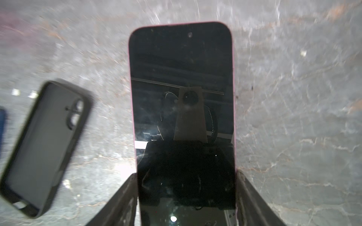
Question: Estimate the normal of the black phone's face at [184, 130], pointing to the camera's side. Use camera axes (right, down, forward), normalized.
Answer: x=-0.07, y=0.06, z=-1.00

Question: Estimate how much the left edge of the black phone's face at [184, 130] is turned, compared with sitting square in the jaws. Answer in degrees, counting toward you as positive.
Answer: -3

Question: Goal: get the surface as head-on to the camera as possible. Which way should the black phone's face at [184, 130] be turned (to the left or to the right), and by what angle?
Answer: turn it 3° to the right

